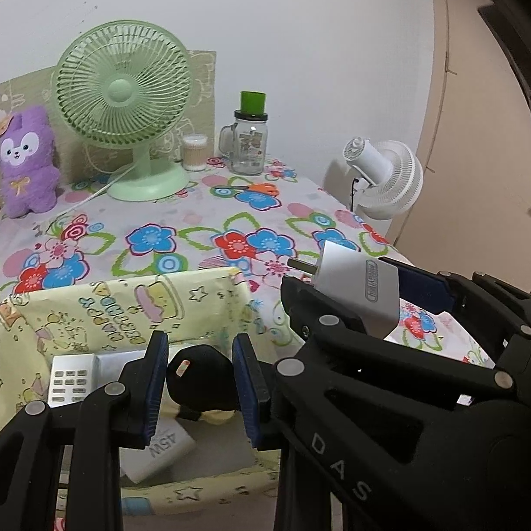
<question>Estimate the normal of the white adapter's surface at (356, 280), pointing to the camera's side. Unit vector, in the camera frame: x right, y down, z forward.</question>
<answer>(0.11, -0.64, -0.76)</answer>
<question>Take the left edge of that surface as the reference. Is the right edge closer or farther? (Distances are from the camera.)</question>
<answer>Farther.</answer>
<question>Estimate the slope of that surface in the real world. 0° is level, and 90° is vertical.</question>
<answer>8°.</answer>
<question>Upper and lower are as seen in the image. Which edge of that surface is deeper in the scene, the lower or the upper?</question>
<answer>Upper.</answer>
